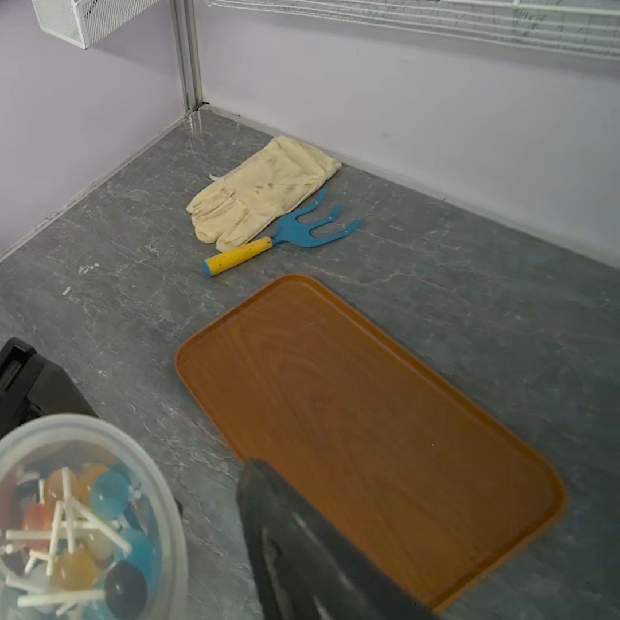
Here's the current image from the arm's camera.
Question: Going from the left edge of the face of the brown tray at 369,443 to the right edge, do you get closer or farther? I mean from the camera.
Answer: farther

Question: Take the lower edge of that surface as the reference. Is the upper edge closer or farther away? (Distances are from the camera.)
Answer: farther away

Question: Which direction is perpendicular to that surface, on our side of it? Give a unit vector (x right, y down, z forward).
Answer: (0.10, -0.54, -0.83)

